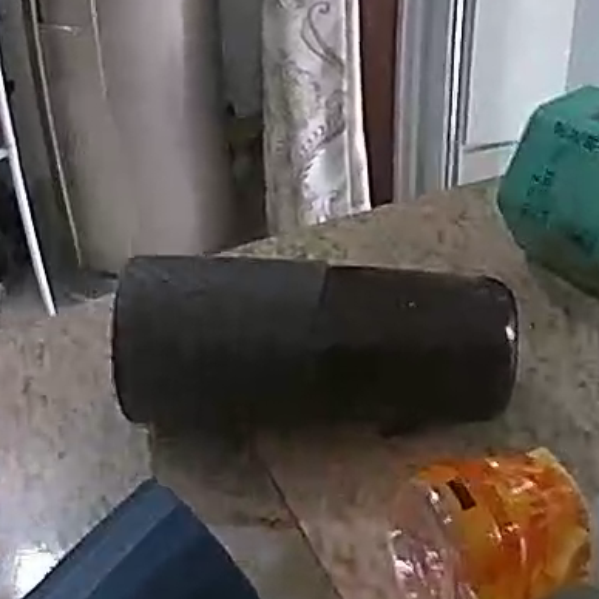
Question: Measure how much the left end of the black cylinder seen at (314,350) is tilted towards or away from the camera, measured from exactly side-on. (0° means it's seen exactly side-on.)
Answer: 1° away.

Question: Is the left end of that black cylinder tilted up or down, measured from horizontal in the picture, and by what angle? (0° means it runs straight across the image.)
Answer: 0°.

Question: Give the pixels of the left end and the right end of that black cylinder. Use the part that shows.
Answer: (113,350) and (516,353)

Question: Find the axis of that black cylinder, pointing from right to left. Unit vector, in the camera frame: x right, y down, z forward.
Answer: (-1.00, -0.02, 0.03)

